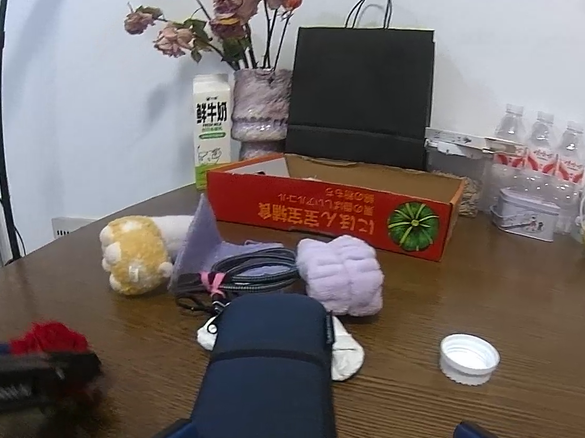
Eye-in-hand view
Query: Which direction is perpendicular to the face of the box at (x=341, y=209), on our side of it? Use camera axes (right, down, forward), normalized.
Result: x=-0.45, y=0.28, z=-0.85
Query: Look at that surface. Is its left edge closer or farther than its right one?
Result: Farther
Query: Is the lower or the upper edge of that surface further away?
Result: Lower
